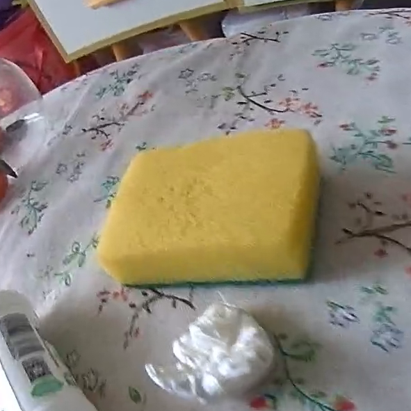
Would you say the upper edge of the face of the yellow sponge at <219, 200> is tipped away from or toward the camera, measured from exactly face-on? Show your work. Normal (right, down, forward): x=-0.41, y=-0.59, z=-0.70
Result: away
